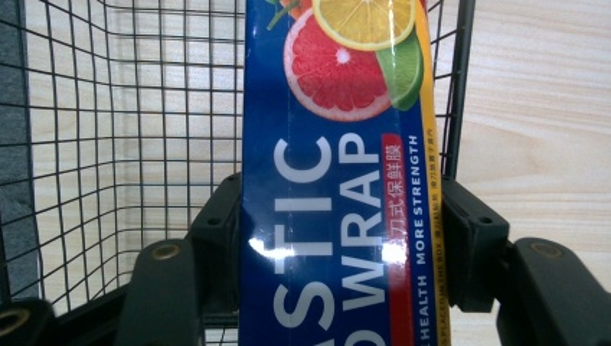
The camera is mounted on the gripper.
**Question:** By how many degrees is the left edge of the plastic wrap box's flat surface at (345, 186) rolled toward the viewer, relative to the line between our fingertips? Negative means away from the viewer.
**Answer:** 0

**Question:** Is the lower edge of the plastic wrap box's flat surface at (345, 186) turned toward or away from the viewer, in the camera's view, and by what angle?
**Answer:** Toward the viewer by 2 degrees

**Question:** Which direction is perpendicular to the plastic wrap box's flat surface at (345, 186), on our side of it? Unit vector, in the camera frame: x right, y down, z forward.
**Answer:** (0.00, -0.07, -1.00)

